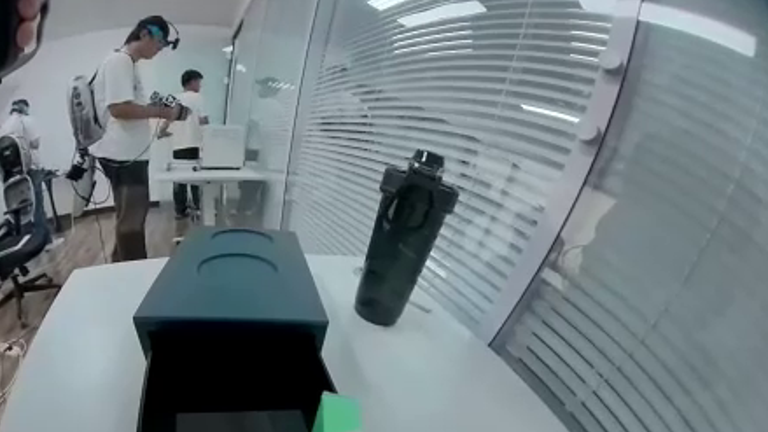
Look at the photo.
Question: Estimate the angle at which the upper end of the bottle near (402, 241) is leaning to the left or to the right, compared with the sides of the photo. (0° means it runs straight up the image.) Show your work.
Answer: Ends: upper (432, 152); lower (372, 323)
Result: 19 deg right

